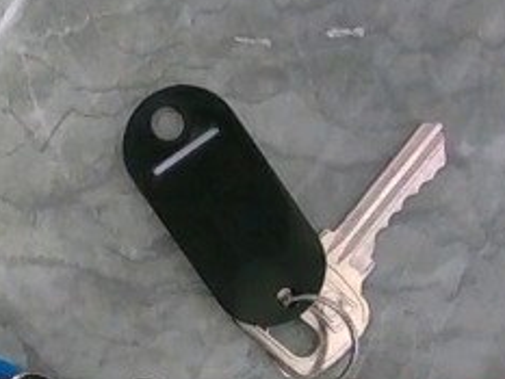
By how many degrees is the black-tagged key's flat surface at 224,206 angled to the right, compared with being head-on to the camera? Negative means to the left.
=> 9
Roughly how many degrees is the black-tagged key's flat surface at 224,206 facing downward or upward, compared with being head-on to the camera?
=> 0 degrees
